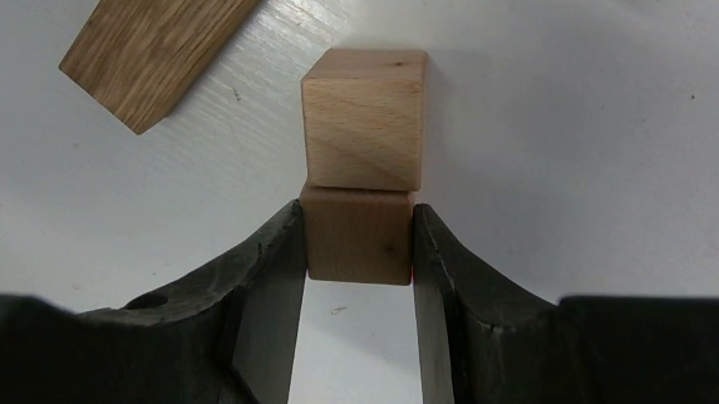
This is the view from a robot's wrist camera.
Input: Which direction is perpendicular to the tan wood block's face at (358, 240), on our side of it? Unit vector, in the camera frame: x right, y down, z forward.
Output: (-0.17, 0.50, -0.85)
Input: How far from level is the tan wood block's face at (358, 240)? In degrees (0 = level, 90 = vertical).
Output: 1°.
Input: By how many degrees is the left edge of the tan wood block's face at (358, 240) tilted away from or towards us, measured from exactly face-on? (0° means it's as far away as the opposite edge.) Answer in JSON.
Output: {"direction": "away", "degrees": 12}
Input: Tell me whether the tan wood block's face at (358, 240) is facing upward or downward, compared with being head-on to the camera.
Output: Down.
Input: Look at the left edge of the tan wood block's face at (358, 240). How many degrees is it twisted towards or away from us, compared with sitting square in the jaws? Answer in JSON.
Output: {"direction": "away", "degrees": 7}
